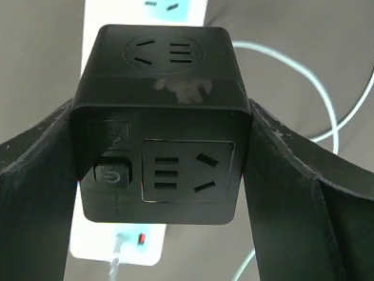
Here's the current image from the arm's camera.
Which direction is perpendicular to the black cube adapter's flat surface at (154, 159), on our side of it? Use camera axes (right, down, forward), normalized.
x=0.05, y=0.61, z=-0.79

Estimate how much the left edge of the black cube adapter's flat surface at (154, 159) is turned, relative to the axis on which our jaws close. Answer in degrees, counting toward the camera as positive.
0

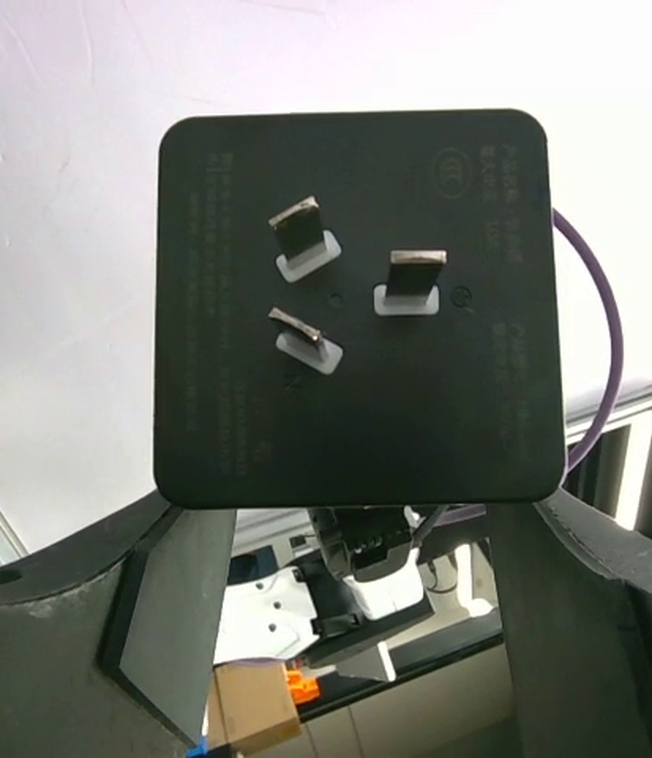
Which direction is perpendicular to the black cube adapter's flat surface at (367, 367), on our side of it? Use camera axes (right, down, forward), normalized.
x=-0.04, y=-0.08, z=-1.00

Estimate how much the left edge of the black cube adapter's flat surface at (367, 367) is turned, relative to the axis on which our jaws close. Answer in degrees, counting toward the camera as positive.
2

